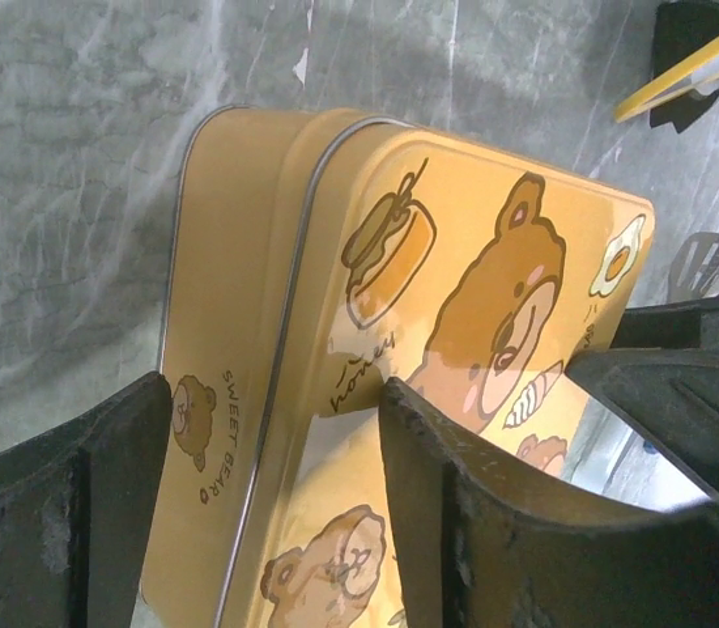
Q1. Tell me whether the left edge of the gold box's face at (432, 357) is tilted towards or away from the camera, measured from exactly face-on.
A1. Towards.

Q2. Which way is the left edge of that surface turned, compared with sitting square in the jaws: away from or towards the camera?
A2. Towards.

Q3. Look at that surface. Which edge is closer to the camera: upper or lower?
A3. Upper.

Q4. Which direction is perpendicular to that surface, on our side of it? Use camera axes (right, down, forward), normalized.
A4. [0.69, 0.36, -0.62]

